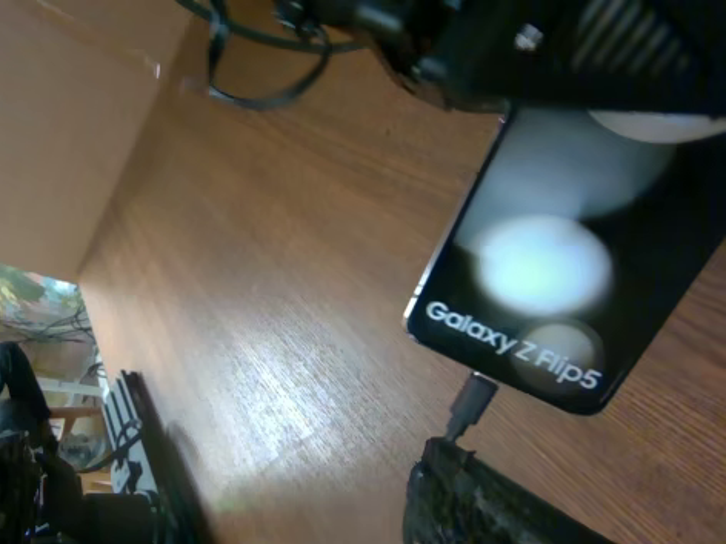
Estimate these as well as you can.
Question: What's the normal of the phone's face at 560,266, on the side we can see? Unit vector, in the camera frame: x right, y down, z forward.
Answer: [-0.18, 0.11, -0.98]

